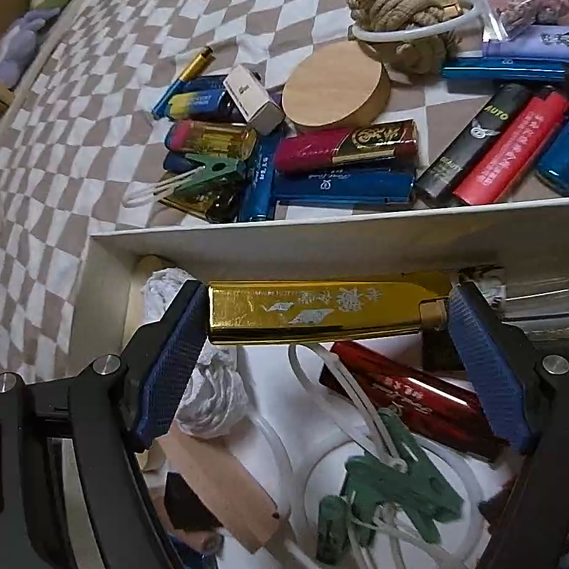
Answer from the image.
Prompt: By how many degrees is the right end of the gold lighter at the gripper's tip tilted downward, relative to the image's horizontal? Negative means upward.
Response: -2

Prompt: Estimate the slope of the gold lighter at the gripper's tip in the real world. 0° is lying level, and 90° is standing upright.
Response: 27 degrees

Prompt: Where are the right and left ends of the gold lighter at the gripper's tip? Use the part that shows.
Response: (451, 302) and (208, 313)

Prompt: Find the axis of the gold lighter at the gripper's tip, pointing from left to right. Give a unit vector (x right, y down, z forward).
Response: [1.00, -0.02, -0.02]

